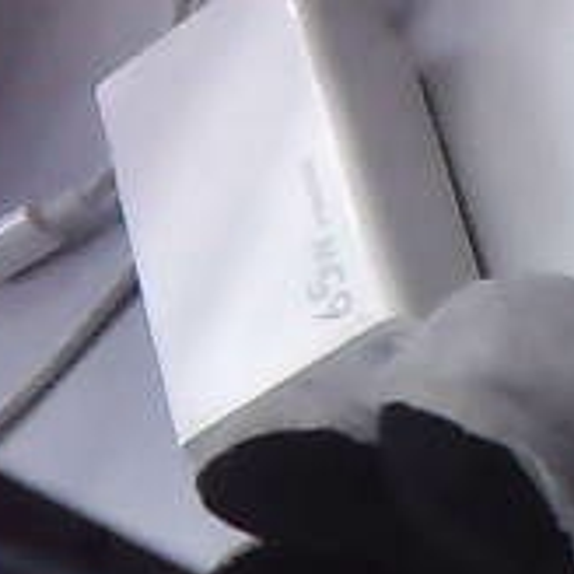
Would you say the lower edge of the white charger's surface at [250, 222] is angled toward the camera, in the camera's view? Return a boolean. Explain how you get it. Normal (right, down, forward): x=-0.63, y=-0.38, z=-0.67
Result: True
